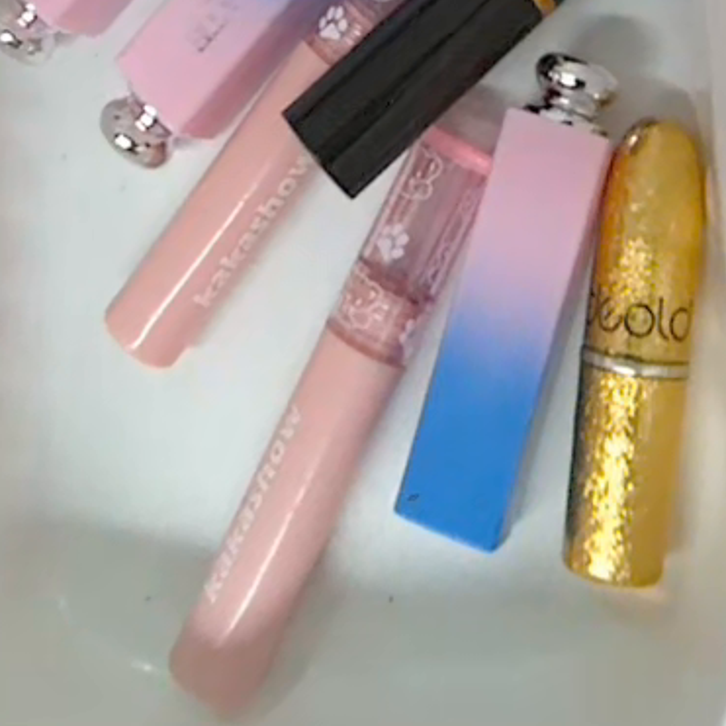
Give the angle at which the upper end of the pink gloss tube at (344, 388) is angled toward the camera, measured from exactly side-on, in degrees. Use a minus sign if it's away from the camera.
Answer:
16
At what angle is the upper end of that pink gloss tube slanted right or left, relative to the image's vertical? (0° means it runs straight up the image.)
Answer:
25° right.
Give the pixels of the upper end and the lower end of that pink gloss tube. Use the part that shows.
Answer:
(471, 118) and (197, 701)
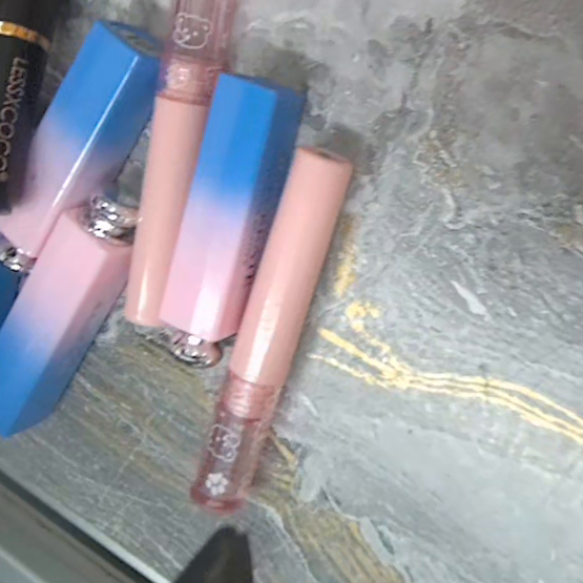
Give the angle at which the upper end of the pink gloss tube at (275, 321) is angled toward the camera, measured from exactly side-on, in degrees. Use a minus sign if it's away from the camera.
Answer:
23
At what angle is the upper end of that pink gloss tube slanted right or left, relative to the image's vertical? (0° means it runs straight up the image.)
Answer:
17° right.
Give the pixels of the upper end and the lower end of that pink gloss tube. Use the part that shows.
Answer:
(326, 152) and (216, 511)
